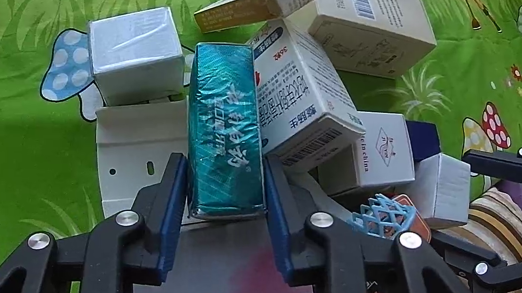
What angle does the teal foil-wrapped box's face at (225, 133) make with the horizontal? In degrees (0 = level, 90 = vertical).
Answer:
2 degrees
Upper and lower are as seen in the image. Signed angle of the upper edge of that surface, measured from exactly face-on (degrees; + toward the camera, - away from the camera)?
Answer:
-16
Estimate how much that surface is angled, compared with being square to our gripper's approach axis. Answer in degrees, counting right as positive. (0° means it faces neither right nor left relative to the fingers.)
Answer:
12
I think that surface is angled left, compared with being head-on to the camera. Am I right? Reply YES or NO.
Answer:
NO
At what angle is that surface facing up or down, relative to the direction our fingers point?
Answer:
41 degrees up
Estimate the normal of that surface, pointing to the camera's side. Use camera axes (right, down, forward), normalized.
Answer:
x=0.29, y=-0.23, z=-0.93
